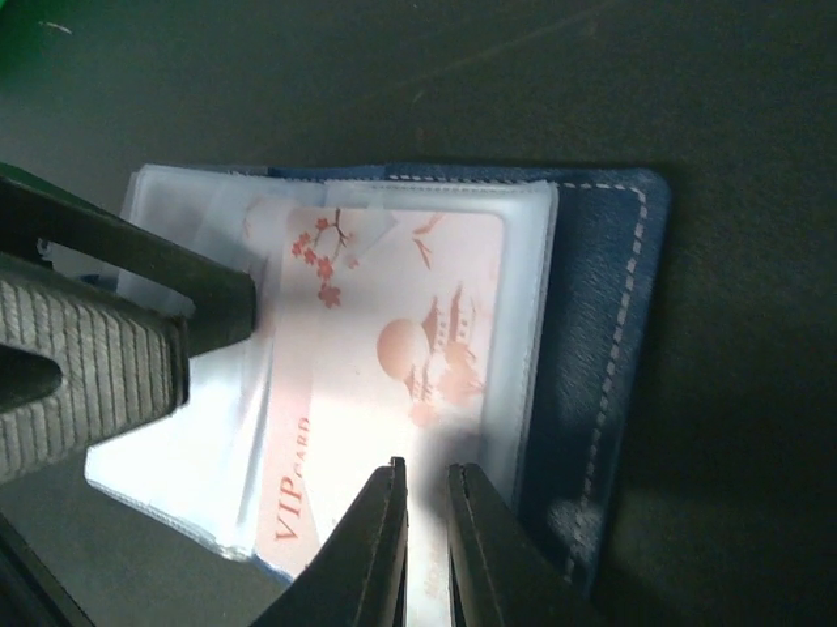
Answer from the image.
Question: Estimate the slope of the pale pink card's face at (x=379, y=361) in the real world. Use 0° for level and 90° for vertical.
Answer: 3 degrees.

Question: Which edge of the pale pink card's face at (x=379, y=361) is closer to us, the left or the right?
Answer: Right.

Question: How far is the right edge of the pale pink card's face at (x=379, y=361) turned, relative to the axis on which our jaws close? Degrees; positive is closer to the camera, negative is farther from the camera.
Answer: 29

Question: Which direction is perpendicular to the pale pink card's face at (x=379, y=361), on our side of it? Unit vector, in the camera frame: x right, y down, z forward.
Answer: [-0.50, -0.08, -0.87]

